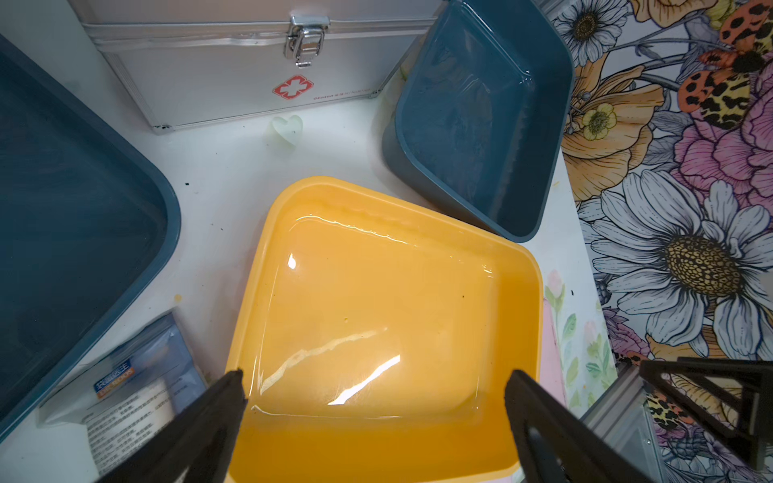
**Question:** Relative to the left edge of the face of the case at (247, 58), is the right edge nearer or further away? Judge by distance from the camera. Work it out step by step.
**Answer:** Normal (right, down, forward): (0.34, 0.93, 0.11)
Result: Further away

